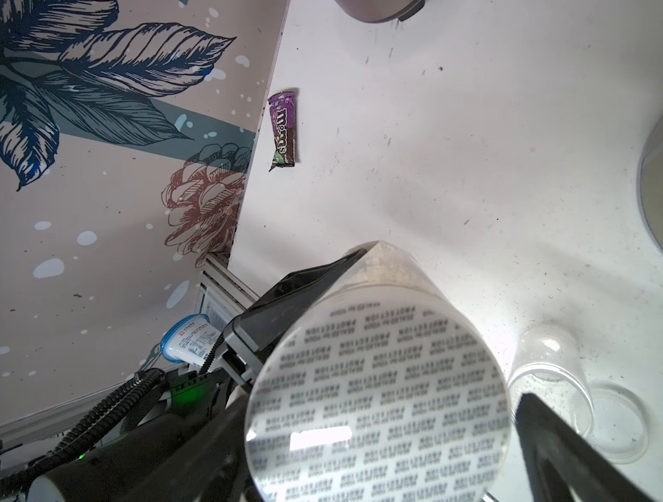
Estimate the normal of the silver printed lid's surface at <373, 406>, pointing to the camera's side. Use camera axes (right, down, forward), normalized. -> x=-0.13, y=0.14, z=-0.98
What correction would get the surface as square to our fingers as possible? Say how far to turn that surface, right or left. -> Turn it 5 degrees left.
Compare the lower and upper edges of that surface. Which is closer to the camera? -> The upper edge.
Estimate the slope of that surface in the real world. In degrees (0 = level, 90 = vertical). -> 33 degrees.
